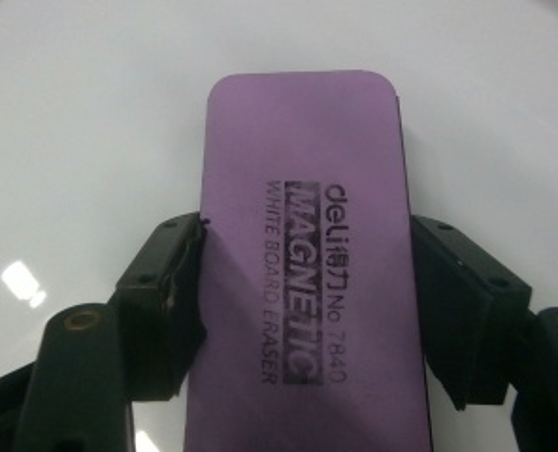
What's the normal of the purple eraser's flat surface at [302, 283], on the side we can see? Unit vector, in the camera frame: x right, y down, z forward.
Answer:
[-0.04, -0.26, -0.97]
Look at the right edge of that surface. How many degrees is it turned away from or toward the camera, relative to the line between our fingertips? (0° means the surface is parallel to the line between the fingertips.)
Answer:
5° toward
